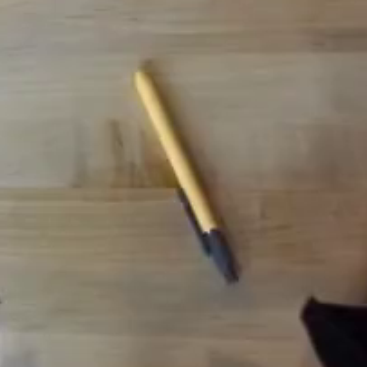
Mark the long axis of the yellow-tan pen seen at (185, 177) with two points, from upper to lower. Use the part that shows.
(138, 70) and (232, 282)
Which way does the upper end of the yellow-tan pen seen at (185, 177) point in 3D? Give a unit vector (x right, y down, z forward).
x=-0.39, y=-0.88, z=0.28
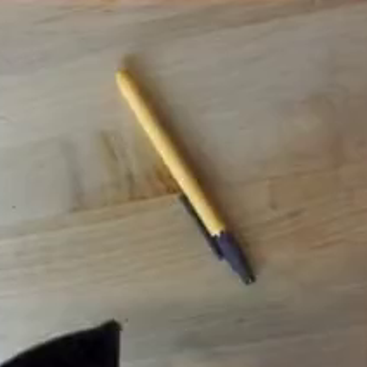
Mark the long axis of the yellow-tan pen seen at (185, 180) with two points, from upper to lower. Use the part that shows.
(118, 71) and (248, 284)
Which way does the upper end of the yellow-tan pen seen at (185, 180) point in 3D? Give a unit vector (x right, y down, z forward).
x=-0.52, y=-0.82, z=0.24
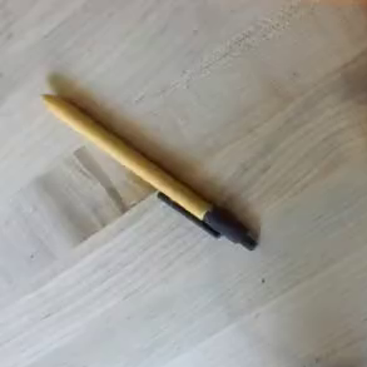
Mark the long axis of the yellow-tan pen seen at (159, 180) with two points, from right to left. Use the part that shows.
(253, 248) and (43, 95)
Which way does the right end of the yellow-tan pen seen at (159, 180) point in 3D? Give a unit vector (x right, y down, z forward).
x=0.73, y=0.58, z=-0.35
